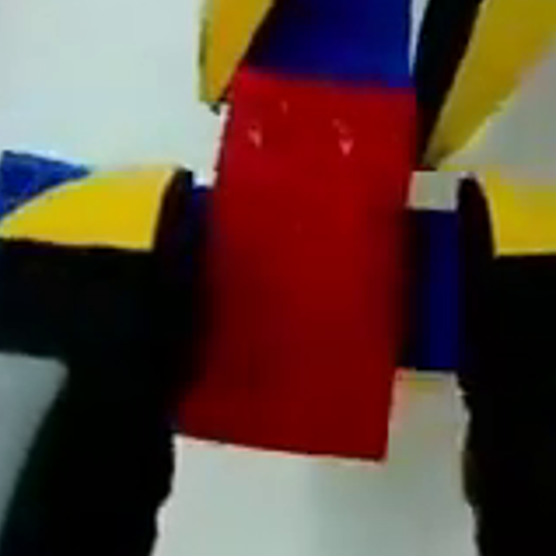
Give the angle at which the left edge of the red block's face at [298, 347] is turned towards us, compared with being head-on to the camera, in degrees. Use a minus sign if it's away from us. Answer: -2
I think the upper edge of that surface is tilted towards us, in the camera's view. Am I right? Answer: no
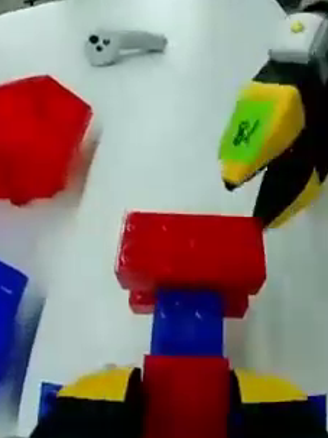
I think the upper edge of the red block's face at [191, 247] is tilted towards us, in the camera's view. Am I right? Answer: no
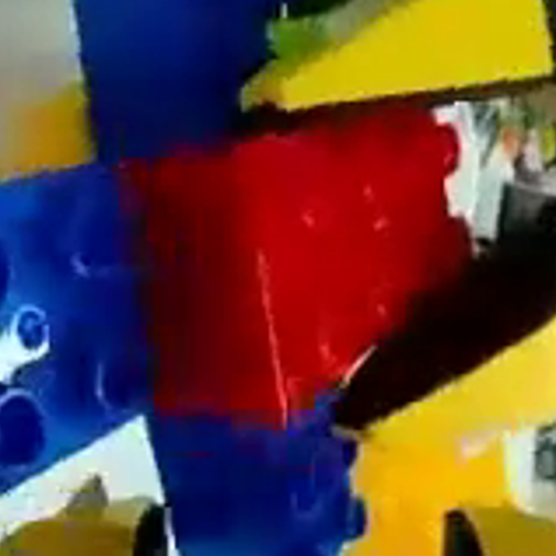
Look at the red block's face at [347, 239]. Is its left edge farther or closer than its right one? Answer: closer
